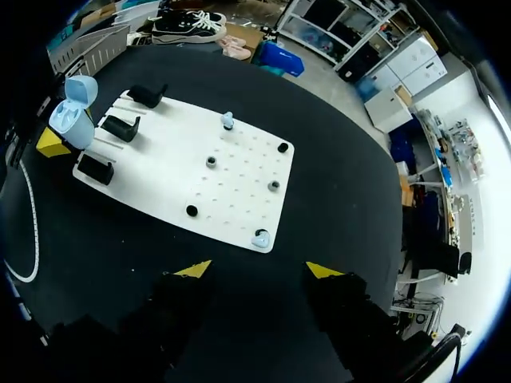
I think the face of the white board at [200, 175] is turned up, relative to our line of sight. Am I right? Yes.
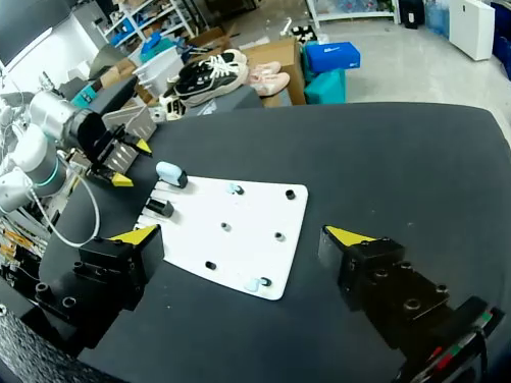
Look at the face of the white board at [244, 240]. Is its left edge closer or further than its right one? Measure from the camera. Further.
